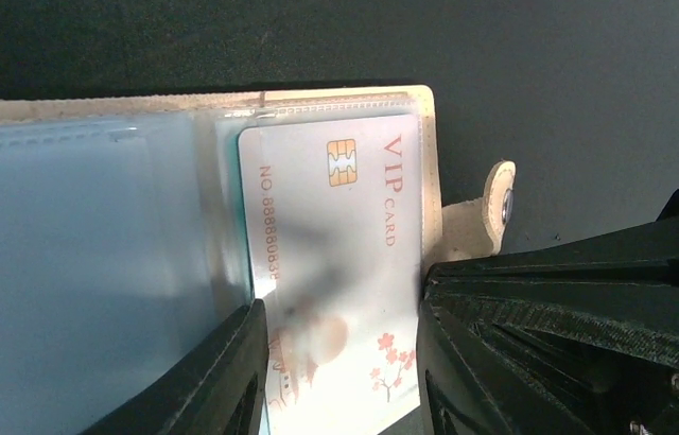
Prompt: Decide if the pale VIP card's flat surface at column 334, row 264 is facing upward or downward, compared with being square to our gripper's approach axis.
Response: Up

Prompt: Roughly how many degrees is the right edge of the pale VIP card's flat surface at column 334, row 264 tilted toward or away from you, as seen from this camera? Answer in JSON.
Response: {"direction": "away", "degrees": 37}

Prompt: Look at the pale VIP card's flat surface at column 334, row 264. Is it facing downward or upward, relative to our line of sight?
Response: Down

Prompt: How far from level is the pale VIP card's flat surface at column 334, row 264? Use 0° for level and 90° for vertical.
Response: 2 deg

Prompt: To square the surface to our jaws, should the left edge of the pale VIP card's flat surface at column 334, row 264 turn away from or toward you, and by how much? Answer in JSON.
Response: {"turn": "away", "degrees": 38}

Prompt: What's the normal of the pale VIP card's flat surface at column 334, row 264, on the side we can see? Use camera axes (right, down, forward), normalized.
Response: x=0.60, y=0.14, z=-0.79

